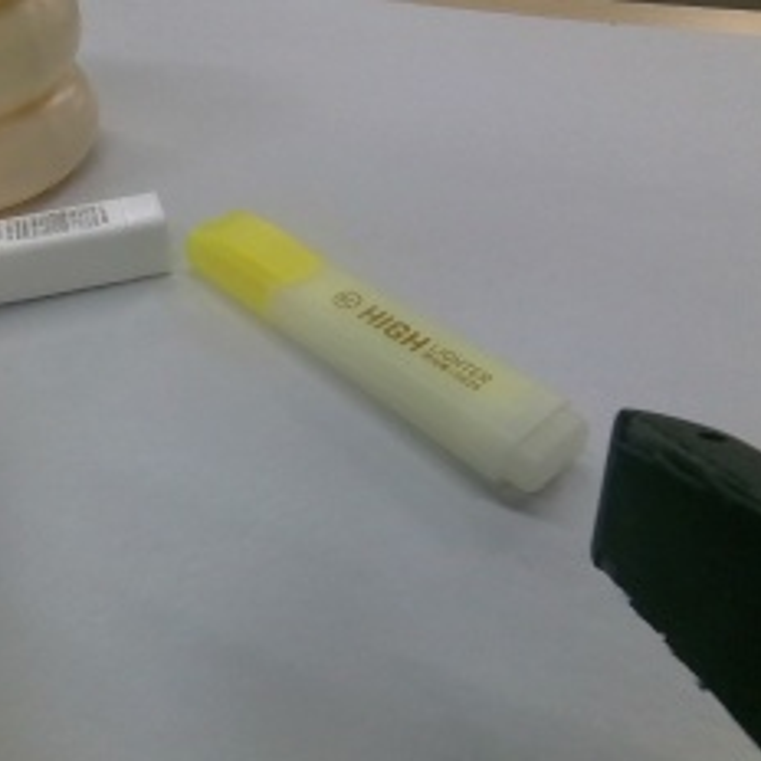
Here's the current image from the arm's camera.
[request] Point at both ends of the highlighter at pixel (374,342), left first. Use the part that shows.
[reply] (198,222) and (564,472)
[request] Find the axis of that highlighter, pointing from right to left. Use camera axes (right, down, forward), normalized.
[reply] (-0.71, -0.53, 0.46)
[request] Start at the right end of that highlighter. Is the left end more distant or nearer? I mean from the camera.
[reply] more distant
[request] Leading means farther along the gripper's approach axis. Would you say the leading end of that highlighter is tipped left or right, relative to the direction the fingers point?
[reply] left
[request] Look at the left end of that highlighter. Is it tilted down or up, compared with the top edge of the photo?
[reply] up
